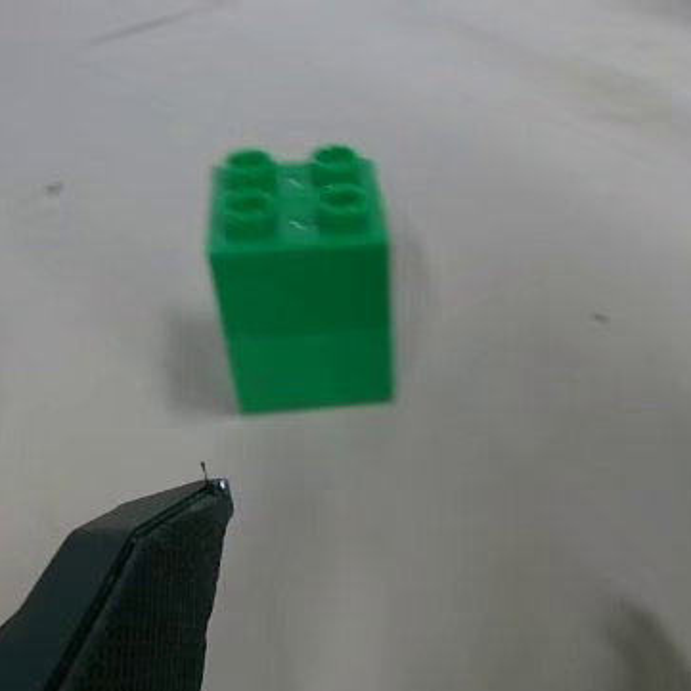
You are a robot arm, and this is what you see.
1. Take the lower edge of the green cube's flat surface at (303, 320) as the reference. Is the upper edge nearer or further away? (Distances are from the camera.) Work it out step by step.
Normal (right, down, forward): [0.11, 0.58, -0.81]
Result: nearer
